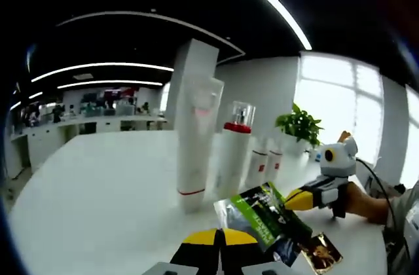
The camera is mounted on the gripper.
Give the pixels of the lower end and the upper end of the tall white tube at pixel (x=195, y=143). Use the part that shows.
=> (x=190, y=212) and (x=203, y=75)
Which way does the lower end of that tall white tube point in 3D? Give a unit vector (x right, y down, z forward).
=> (-0.11, 0.99, 0.12)
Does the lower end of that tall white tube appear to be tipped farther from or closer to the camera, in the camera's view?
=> farther
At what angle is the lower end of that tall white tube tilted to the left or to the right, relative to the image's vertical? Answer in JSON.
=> {"direction": "left", "degrees": 5}
